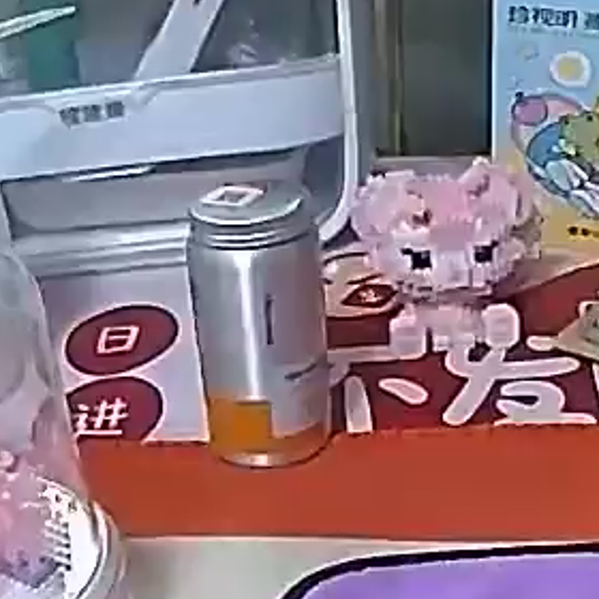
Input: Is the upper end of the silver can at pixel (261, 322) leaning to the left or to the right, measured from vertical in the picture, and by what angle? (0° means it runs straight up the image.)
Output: left by 8°
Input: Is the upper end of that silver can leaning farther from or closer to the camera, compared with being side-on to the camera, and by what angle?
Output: closer by 24°
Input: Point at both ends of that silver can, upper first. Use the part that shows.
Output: (242, 180) and (281, 464)
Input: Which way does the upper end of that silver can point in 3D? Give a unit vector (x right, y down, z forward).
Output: x=-0.12, y=-0.91, z=-0.39
